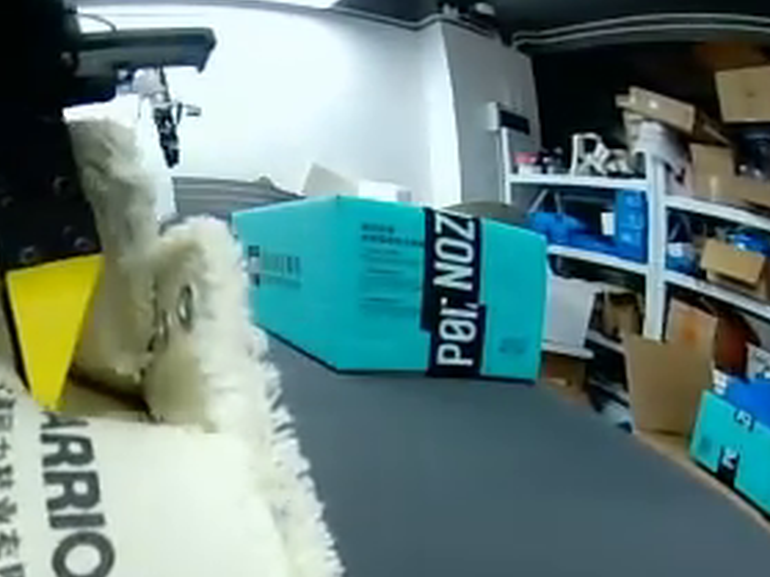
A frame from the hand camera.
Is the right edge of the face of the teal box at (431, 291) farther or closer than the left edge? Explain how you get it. Normal (right, down, forward): [0.46, 0.11, -0.88]
Result: Farther.
